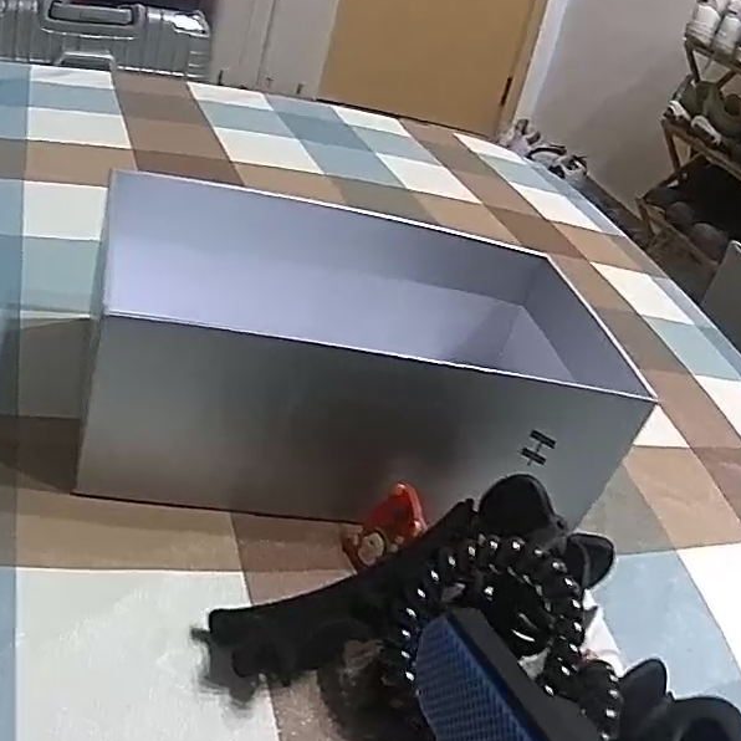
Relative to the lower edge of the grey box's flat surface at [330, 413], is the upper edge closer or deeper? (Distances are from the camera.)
closer

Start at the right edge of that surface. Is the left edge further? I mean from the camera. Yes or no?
no

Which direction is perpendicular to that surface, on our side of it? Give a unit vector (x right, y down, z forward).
(0.24, 0.60, -0.77)

